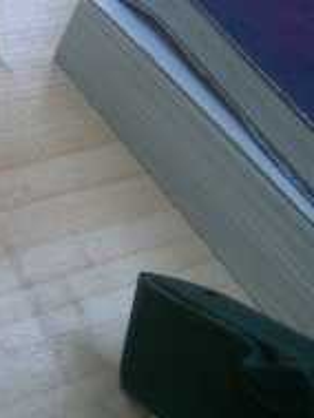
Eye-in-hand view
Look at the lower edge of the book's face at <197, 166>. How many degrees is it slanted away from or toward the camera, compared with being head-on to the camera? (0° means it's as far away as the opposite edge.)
away by 16°
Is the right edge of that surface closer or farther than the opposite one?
closer
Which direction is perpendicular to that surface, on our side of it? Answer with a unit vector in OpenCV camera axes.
[-0.67, 0.25, -0.70]
